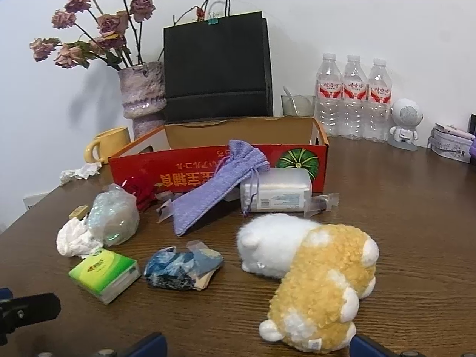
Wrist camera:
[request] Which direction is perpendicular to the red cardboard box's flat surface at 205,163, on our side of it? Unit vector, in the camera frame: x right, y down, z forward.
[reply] (-0.16, 0.42, -0.89)
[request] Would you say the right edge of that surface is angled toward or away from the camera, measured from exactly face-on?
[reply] toward
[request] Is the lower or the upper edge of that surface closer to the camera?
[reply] upper
